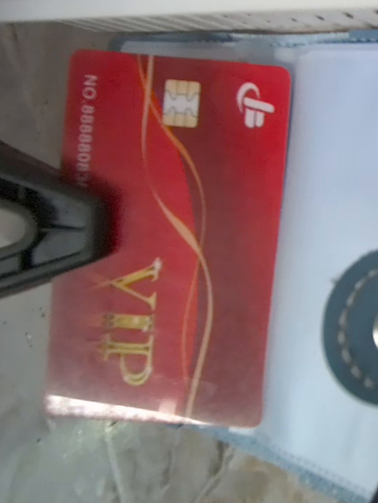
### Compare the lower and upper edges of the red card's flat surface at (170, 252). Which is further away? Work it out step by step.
Normal (right, down, forward): [-0.60, 0.12, -0.79]
Result: lower

